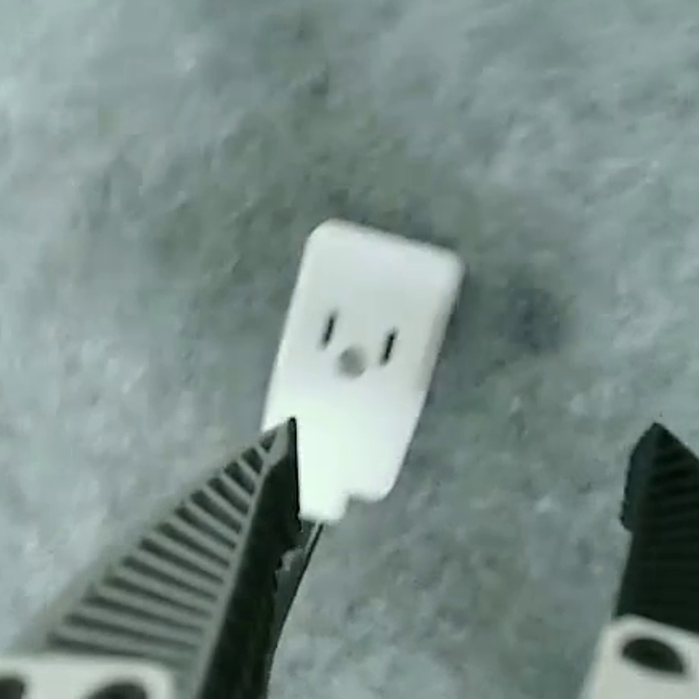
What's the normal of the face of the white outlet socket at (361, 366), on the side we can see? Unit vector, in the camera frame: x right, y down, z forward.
(-0.21, 0.19, -0.96)
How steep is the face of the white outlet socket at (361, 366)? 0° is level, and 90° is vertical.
2°
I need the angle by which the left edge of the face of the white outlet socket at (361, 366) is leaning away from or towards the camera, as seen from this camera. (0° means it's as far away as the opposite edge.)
Away by 11°
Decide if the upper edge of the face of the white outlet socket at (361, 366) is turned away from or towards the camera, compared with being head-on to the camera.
Towards
